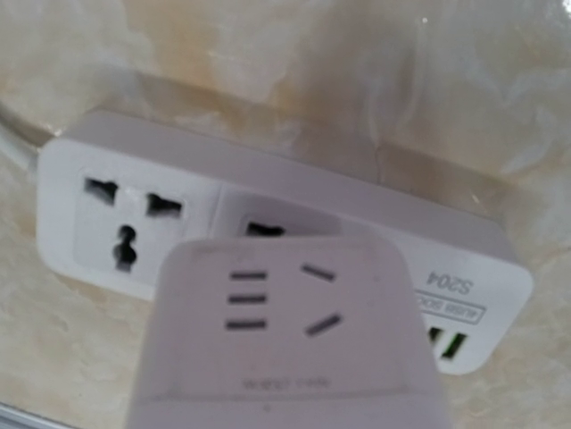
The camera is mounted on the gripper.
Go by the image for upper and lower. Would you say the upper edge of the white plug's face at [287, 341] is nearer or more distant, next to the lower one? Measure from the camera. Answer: More distant
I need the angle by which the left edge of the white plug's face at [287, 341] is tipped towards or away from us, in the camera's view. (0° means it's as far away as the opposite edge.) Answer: 5° towards us
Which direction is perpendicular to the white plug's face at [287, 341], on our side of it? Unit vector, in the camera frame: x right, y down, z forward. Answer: x=0.06, y=-0.83, z=-0.55
